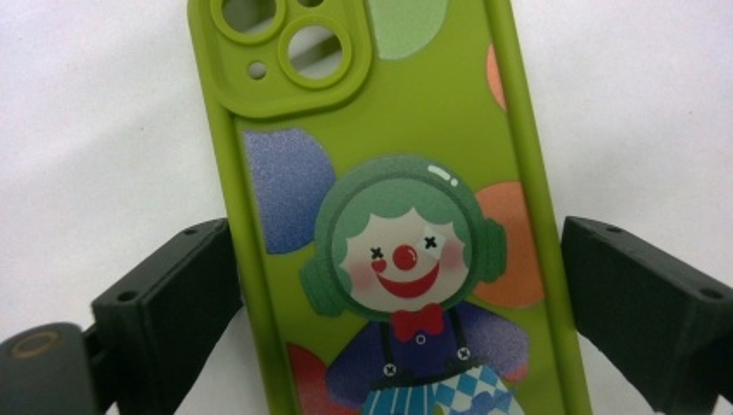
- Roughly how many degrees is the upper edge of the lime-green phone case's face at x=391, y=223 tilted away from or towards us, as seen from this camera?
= Towards us by 2°.
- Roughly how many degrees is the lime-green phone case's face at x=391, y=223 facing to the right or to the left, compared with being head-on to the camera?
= To the right by 5°.
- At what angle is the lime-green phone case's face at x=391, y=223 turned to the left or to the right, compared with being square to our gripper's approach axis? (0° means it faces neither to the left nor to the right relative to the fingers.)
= To the right by 2°.
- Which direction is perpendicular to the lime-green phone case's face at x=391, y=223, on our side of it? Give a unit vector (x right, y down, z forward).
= [0.03, -0.01, -1.00]
